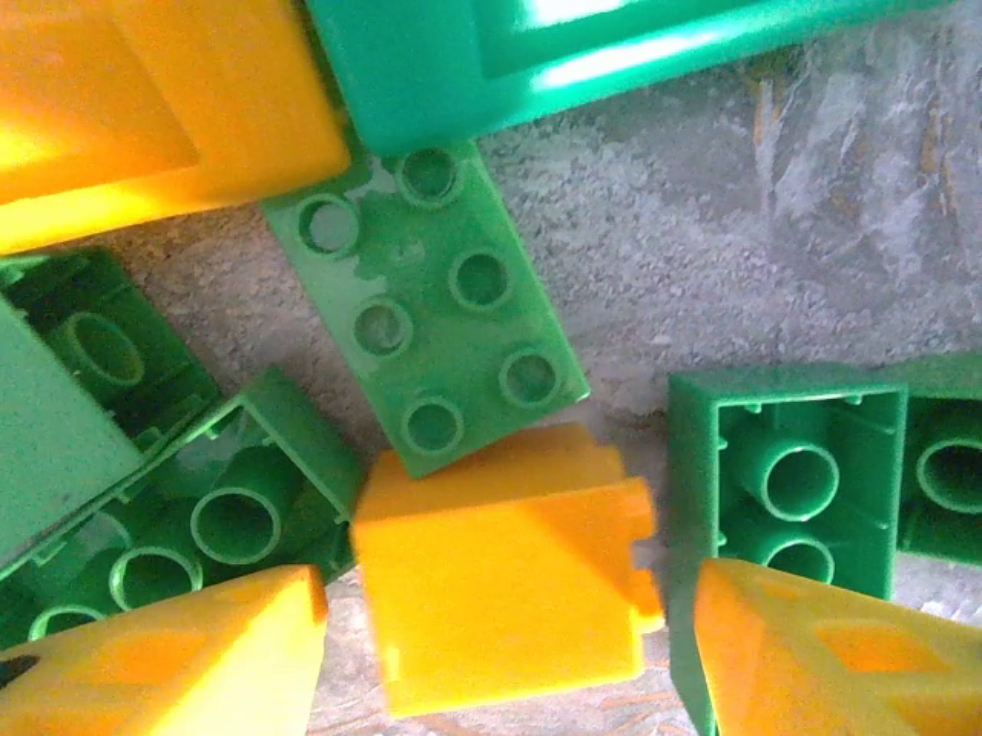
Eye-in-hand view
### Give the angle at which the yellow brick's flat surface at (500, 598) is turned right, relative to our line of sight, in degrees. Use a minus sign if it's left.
4

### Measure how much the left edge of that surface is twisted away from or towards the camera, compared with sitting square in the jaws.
Towards the camera by 4 deg

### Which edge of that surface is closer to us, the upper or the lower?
The upper edge

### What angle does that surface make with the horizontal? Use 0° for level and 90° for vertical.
1 deg

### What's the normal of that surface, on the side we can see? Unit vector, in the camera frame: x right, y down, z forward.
x=0.04, y=0.18, z=-0.98

